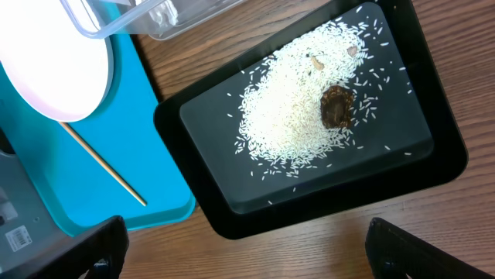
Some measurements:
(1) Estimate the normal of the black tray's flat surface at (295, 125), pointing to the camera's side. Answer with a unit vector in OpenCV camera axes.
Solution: (-0.27, 0.31, -0.91)
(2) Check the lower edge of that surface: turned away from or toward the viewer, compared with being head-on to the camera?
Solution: away
